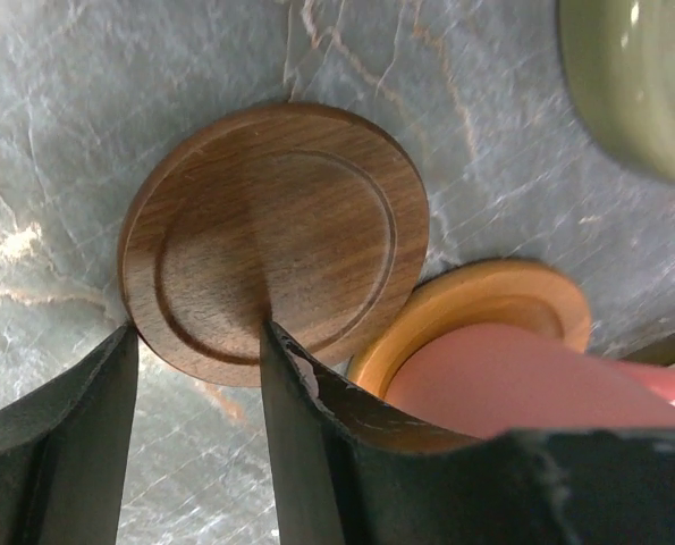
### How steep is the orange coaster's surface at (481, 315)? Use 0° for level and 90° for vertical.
2°.

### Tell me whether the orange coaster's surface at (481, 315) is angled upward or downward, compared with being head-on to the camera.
Down.

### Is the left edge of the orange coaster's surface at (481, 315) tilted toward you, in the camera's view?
Yes.

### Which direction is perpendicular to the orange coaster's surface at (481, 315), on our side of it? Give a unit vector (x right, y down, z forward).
(0.36, 0.49, -0.79)

